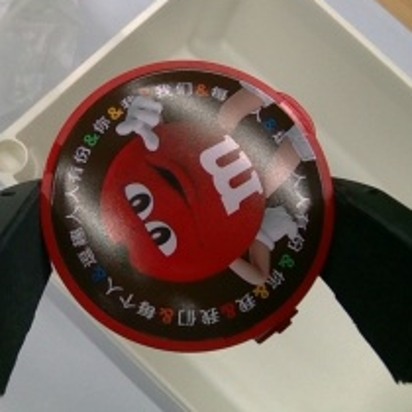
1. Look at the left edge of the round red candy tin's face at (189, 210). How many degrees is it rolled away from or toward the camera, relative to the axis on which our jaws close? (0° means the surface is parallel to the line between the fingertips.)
3° away from the camera
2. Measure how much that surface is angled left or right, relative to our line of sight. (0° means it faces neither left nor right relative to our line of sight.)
3° right
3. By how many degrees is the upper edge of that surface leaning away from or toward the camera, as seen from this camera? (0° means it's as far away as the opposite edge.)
5° toward the camera
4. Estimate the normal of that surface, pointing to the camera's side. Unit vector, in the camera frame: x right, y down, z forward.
(0.09, 0.07, -0.99)
